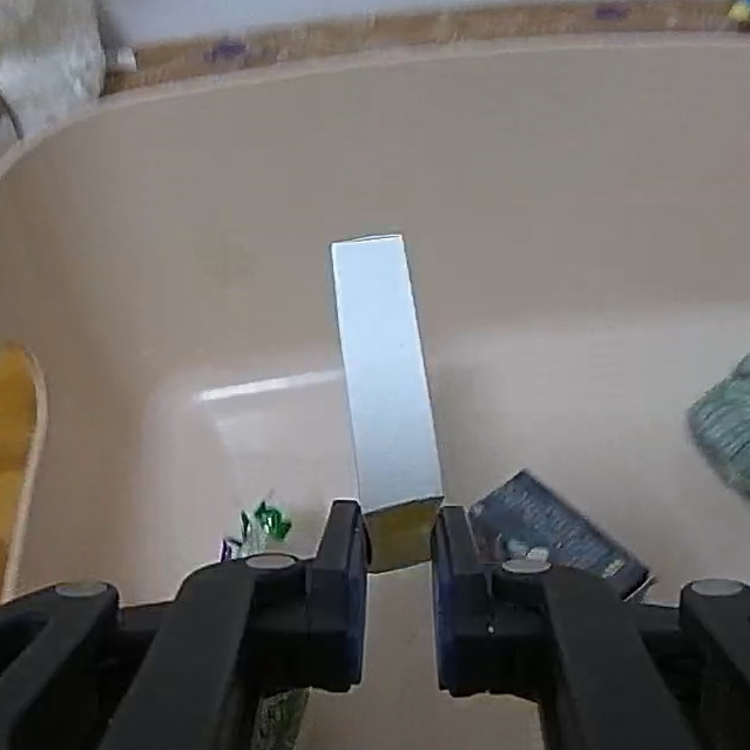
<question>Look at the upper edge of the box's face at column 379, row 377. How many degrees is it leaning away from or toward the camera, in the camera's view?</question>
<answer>32° away</answer>
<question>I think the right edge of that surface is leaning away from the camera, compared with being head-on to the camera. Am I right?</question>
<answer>Nope</answer>
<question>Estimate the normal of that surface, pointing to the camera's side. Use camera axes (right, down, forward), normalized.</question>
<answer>[-0.17, -0.53, -0.83]</answer>
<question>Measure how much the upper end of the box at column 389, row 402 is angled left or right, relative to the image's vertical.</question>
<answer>9° left</answer>
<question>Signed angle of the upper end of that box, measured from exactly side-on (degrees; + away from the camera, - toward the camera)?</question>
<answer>32</answer>
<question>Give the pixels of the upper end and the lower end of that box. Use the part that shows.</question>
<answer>column 363, row 237 and column 416, row 567</answer>
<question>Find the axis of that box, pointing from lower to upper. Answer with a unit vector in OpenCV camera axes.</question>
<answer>[-0.13, -0.83, 0.54]</answer>
